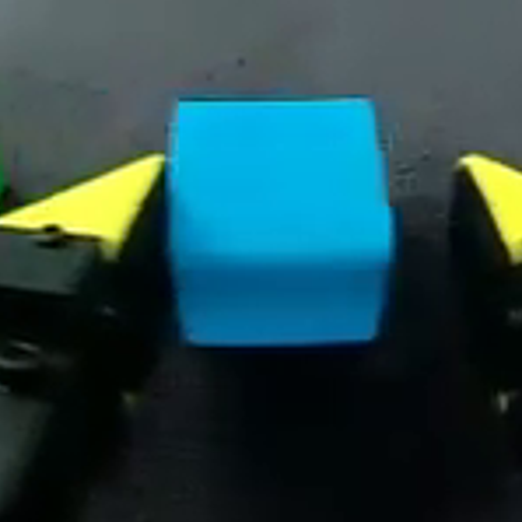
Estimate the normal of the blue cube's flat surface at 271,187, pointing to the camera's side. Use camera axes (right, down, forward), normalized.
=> (-0.04, -0.54, -0.84)
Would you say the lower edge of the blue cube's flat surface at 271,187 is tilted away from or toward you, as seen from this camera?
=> Toward
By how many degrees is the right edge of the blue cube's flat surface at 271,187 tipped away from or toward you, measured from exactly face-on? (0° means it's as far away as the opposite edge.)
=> 2 deg toward
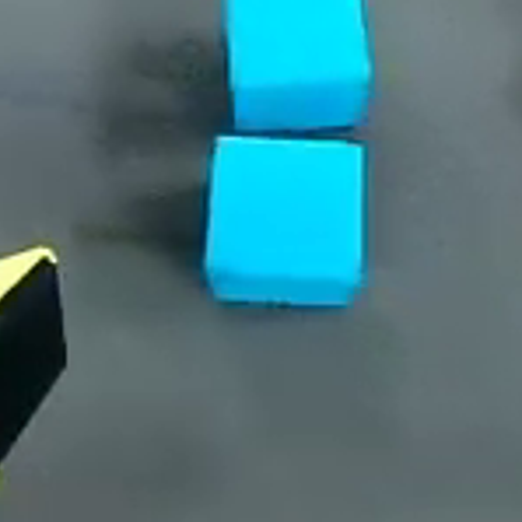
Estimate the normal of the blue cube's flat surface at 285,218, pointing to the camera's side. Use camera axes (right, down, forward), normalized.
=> (-0.03, -0.19, -0.98)
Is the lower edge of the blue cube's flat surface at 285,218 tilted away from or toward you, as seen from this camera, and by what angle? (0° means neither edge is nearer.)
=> 14 deg toward
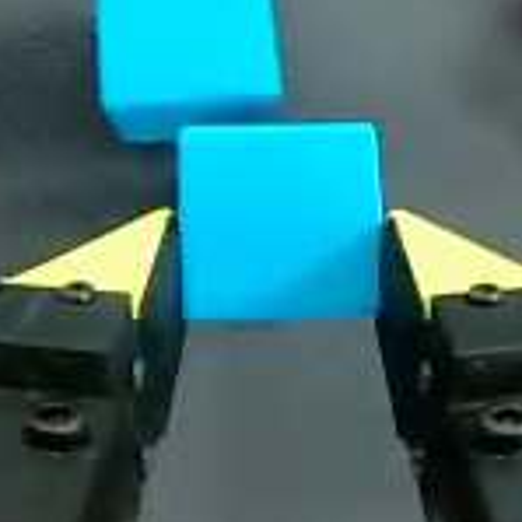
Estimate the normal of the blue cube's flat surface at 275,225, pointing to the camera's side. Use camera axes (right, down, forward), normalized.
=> (0.05, 0.06, -1.00)
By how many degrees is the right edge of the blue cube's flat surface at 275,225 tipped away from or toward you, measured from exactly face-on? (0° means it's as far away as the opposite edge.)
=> 4 deg away
